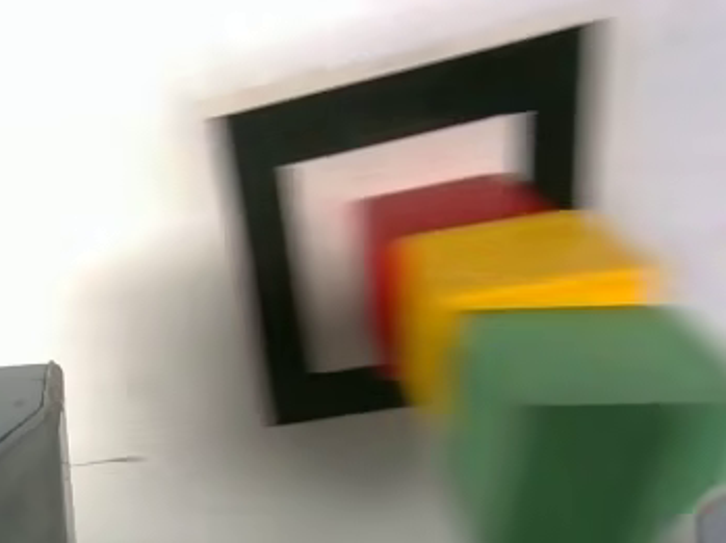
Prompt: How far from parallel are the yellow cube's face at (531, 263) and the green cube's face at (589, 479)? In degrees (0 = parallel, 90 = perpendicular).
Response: 90 degrees

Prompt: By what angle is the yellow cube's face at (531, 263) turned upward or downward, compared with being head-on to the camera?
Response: Up by 68 degrees

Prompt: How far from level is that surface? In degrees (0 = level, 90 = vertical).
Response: 89 degrees

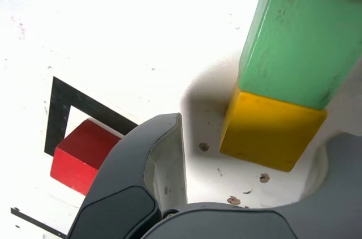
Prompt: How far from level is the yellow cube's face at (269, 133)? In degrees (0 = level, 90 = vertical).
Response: 0 degrees

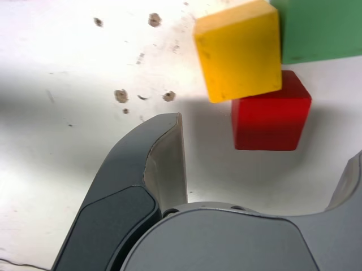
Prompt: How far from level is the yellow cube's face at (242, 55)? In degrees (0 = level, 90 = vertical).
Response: 3 degrees

